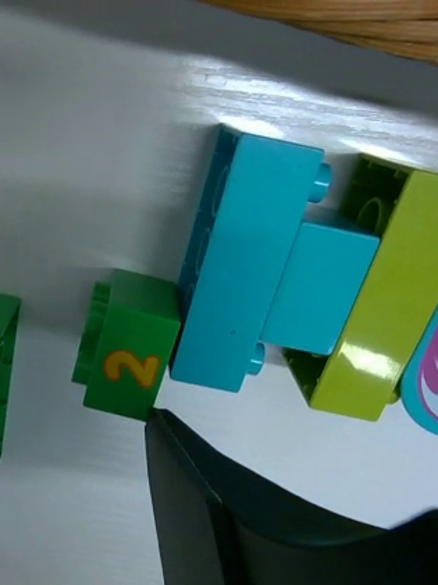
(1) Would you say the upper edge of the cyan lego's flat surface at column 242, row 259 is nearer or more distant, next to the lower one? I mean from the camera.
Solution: nearer
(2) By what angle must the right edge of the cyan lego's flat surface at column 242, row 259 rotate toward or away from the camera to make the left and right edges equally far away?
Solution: turn it toward the camera by 8°
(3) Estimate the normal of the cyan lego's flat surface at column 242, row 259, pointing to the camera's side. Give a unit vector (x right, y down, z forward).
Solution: (0.09, 0.33, -0.94)
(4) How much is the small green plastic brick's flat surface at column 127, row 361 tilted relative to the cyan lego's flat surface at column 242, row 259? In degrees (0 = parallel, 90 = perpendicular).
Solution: 2°
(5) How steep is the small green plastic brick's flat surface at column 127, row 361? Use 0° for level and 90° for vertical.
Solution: 2°
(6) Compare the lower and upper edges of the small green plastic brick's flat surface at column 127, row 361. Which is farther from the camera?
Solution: lower
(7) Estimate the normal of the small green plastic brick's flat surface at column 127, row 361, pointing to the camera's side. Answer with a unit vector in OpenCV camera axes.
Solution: (0.11, 0.37, -0.92)
